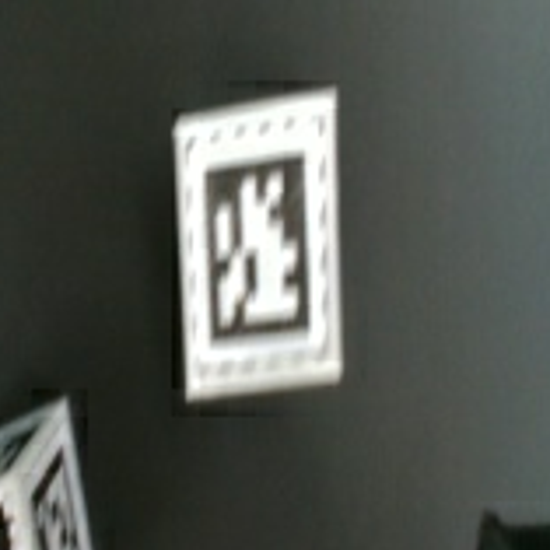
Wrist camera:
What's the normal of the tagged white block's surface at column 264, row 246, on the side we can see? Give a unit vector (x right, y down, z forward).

[0.00, 0.13, -0.99]

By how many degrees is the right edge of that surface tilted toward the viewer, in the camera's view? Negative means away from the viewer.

1

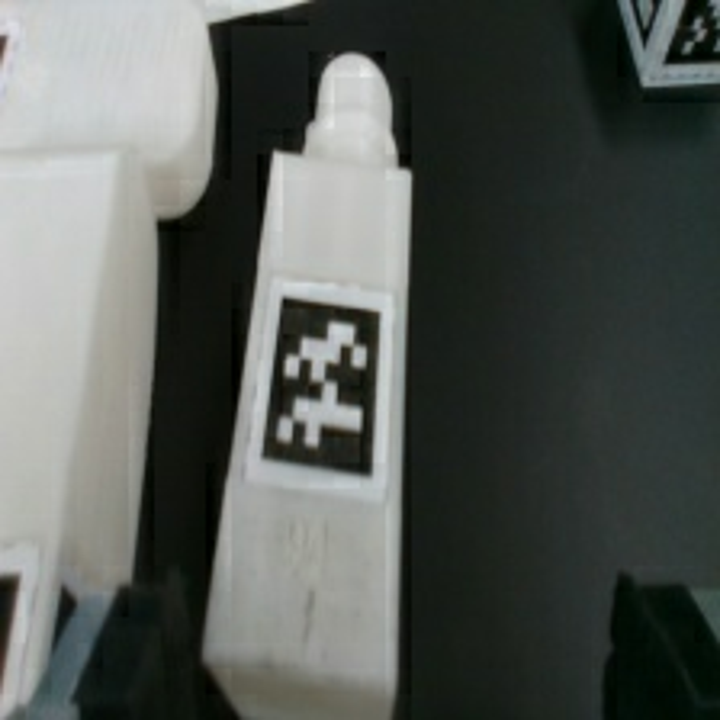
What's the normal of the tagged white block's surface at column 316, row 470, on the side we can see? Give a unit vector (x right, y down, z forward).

[0.00, -0.53, -0.85]

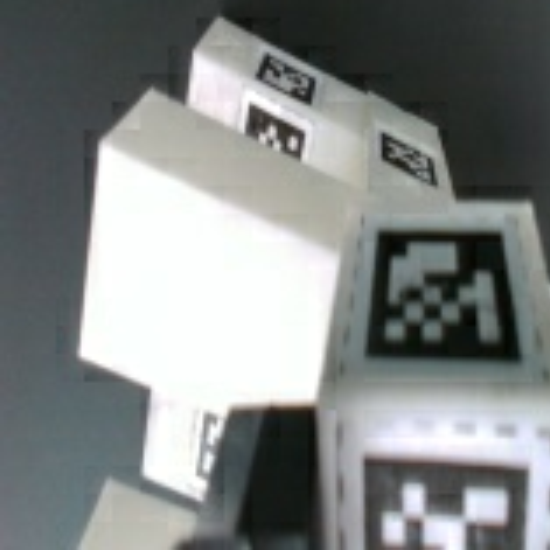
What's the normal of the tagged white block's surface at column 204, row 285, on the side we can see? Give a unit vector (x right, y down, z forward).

[-0.16, 0.39, -0.91]

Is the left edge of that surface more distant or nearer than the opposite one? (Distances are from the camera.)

More distant

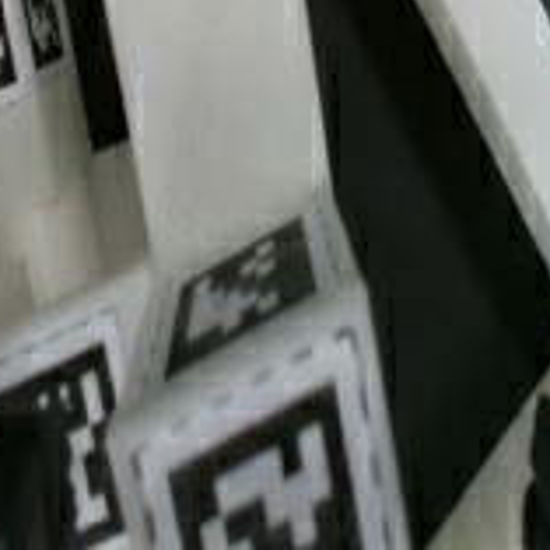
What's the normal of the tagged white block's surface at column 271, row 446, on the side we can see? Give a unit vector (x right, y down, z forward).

[0.04, 0.30, -0.95]

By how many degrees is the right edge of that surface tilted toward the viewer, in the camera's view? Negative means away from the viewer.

-2

